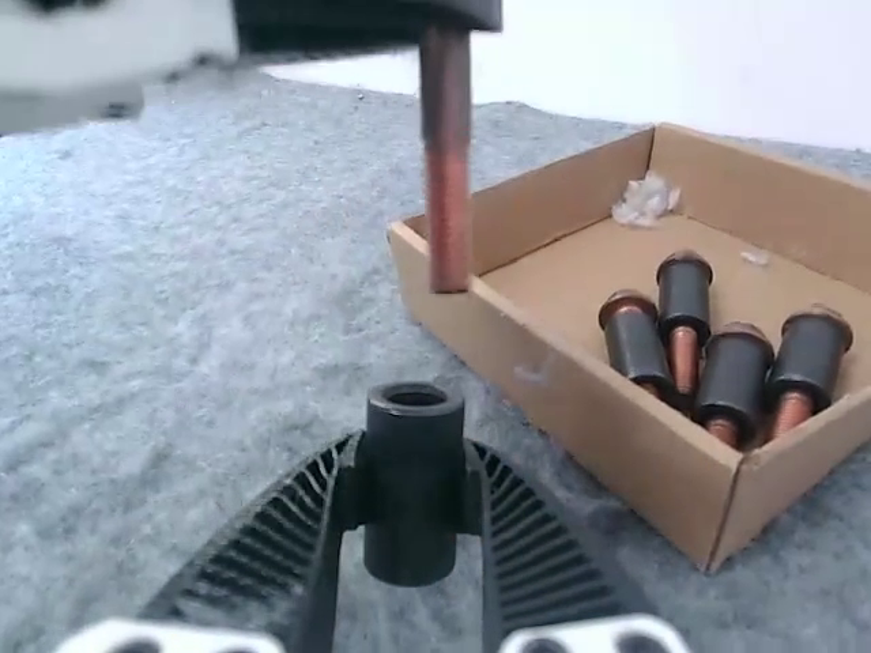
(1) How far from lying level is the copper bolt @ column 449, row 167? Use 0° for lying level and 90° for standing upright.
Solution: 67°
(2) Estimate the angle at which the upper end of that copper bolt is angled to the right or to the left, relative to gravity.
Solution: 5° to the right
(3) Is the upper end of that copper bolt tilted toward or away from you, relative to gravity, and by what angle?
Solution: 23° away from me
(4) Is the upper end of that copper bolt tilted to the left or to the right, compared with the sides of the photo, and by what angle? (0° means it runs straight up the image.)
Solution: 1° to the left
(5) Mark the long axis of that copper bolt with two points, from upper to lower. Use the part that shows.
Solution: column 447, row 27 and column 450, row 292
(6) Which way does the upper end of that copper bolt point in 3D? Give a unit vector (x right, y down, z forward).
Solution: (-0.02, -0.98, -0.22)
